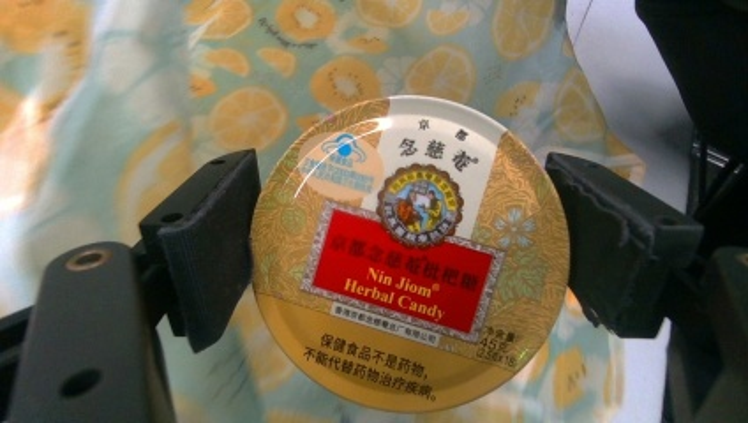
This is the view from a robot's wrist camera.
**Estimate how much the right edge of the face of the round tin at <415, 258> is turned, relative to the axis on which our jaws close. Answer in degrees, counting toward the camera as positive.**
5

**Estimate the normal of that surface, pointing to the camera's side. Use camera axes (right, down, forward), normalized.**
[-0.08, 0.04, -1.00]

